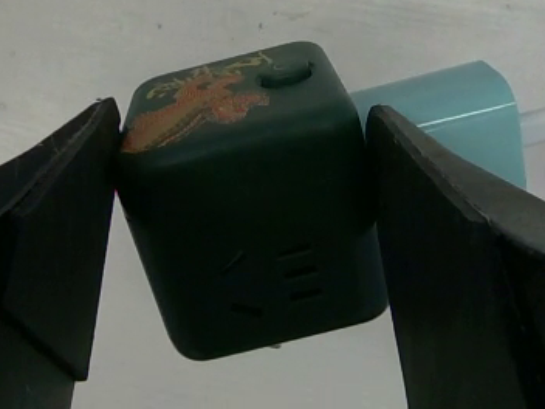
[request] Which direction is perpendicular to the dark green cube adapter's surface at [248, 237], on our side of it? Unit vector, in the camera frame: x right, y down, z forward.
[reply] [0.09, 0.50, -0.86]
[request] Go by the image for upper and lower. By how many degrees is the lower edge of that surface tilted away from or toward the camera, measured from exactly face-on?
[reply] away by 33°
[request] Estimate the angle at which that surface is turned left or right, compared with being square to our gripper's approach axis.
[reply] right by 4°
